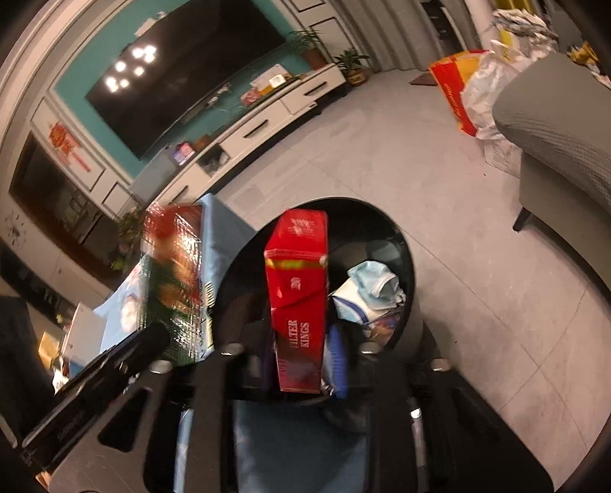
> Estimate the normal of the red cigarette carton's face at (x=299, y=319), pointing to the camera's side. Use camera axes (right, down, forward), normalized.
(0.05, 0.40, -0.91)
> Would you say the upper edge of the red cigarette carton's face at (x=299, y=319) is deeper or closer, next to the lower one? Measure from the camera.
Closer
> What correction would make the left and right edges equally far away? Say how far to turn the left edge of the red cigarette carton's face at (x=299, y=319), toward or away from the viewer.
Turn it away from the viewer by 2 degrees
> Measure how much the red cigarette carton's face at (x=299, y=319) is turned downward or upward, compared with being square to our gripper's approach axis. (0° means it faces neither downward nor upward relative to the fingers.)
Down by 9 degrees
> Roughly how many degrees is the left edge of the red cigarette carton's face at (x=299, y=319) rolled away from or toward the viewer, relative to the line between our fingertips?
Toward by 2 degrees
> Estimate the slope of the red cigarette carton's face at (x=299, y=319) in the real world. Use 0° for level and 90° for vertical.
70 degrees
